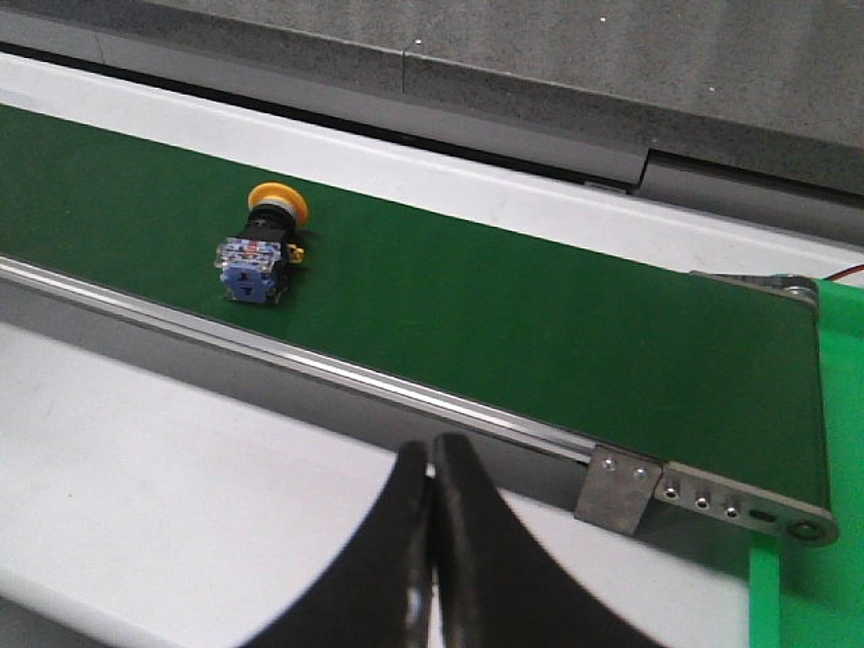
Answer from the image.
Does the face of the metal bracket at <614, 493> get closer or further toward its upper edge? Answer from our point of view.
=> Closer.
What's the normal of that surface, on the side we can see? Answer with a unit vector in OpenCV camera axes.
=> (-0.35, 0.65, -0.68)
